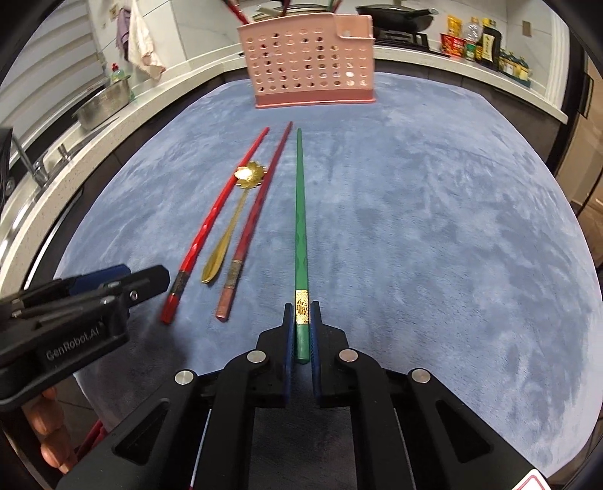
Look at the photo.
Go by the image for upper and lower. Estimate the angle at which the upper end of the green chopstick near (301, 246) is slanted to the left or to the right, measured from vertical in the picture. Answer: 1 degree to the left.
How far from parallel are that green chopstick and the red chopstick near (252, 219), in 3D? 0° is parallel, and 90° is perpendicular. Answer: 9 degrees.
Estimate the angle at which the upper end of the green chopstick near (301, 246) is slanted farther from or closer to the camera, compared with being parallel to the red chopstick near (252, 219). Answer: 3 degrees farther from the camera.
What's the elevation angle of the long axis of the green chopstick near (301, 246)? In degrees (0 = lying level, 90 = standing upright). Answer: 2 degrees.
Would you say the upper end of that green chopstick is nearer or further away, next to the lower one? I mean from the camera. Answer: Further away.
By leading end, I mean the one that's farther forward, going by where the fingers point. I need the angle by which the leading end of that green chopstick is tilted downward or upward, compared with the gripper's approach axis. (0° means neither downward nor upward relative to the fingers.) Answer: 40 degrees upward.
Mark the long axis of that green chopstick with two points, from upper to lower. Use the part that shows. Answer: (299, 128) and (303, 363)
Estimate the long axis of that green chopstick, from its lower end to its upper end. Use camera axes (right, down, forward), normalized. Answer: x=-0.02, y=-0.79, z=0.61
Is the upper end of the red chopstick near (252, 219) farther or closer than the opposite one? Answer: Farther.
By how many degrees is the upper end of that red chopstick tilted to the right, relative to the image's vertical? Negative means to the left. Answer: 20
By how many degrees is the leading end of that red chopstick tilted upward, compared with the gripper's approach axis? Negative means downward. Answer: 42
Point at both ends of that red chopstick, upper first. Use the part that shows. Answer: (291, 121) and (220, 320)
